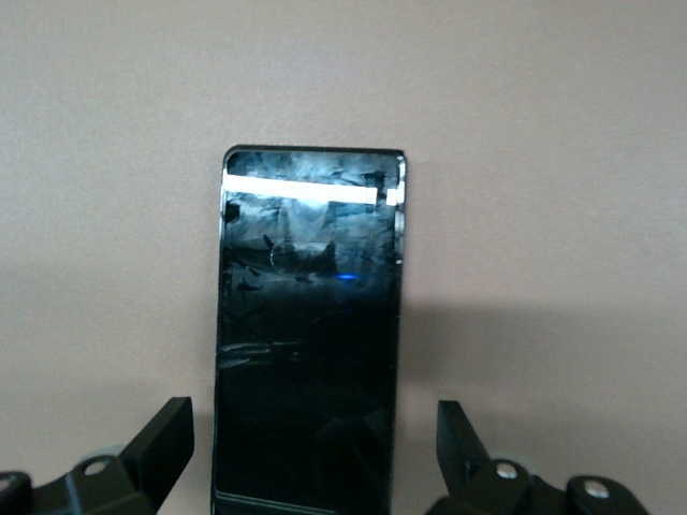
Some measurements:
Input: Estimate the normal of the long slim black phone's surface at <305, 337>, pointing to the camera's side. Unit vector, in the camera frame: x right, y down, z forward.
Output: (-0.03, 0.02, -1.00)
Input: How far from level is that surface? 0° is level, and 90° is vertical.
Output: 0 degrees
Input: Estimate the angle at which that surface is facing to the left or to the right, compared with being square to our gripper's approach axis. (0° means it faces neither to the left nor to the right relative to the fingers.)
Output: Left by 2 degrees
